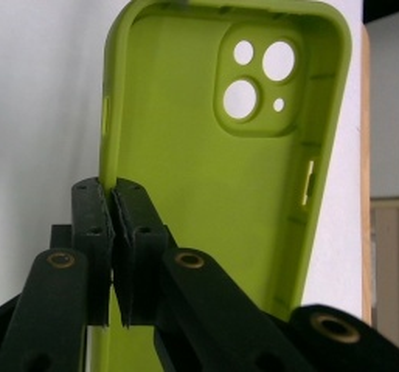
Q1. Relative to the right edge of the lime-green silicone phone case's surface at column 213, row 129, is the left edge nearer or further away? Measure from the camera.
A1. nearer

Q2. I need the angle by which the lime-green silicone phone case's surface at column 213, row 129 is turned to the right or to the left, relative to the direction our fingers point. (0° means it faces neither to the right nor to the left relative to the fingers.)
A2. to the right by 8 degrees

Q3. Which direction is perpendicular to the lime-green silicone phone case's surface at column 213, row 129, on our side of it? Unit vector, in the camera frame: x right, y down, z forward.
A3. (0.47, 0.21, -0.86)

